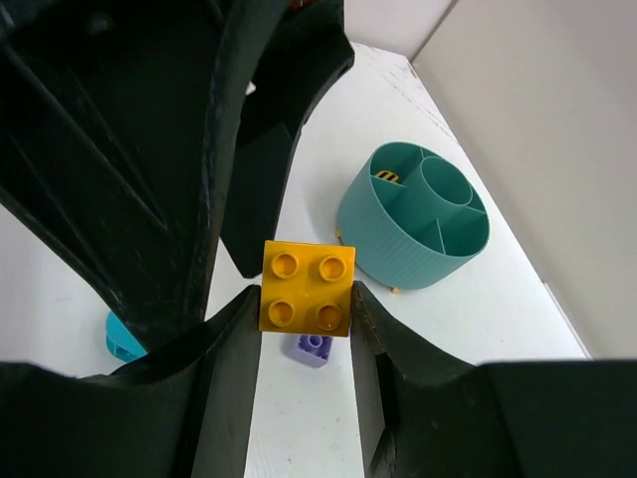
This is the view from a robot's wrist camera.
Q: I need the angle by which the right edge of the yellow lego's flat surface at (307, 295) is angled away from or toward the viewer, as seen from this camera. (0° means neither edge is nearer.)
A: 2 deg away
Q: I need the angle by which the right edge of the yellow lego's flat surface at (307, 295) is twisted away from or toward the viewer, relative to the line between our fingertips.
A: 4 deg away
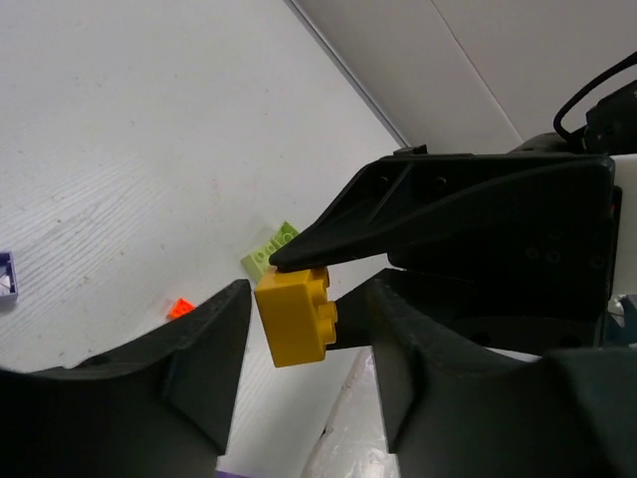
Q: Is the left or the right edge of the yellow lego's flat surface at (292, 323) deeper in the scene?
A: left
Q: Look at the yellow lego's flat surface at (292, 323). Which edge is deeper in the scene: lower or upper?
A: lower
